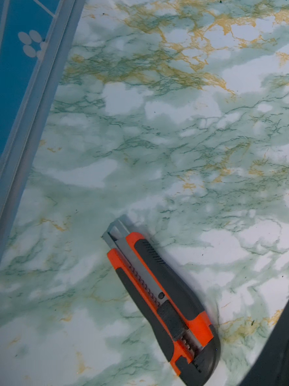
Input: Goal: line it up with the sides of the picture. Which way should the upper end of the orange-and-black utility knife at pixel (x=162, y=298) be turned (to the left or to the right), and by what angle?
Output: turn it right by 34 degrees
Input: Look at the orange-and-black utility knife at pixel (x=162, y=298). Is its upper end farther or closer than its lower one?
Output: farther
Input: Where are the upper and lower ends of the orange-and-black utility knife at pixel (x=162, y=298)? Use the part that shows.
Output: (x=111, y=221) and (x=212, y=374)
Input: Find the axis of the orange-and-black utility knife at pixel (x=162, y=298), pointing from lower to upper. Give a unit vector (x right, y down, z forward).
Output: x=-0.44, y=-0.72, z=0.53
